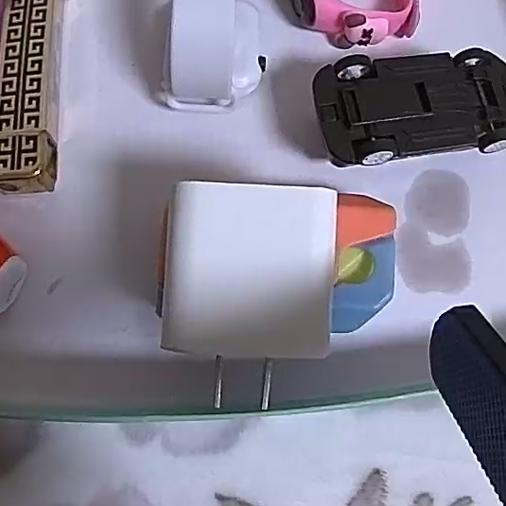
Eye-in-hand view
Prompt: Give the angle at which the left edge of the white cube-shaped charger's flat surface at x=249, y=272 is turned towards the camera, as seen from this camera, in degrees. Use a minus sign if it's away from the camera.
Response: 5

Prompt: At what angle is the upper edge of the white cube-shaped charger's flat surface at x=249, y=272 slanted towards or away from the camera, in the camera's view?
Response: 2 degrees towards the camera

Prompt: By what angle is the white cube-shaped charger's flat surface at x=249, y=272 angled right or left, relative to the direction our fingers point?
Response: 2 degrees left

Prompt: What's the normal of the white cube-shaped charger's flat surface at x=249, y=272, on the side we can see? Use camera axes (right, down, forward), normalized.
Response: x=0.09, y=0.00, z=-1.00

